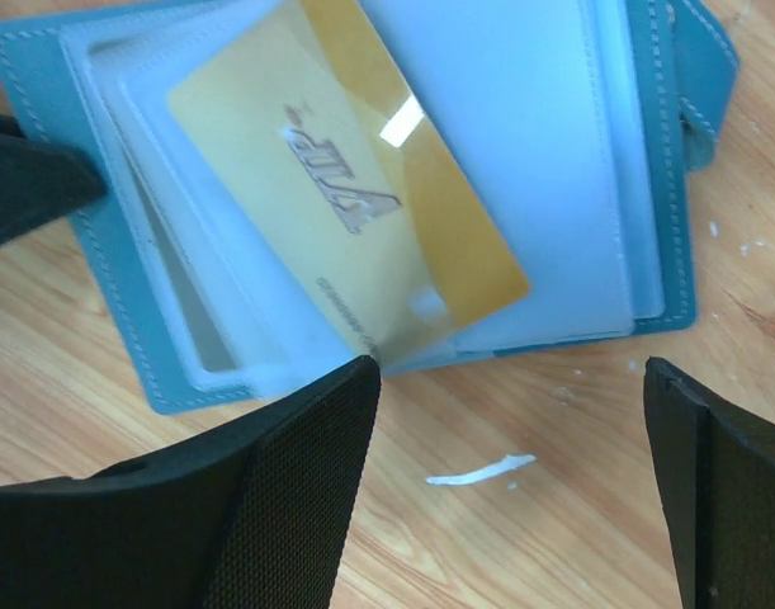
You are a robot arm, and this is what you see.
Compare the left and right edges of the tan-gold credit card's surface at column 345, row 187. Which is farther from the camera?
left

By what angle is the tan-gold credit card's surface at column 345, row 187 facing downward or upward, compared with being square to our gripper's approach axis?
31 degrees up

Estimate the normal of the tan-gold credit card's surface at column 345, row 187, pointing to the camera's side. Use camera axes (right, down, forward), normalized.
[-0.28, 0.32, -0.90]

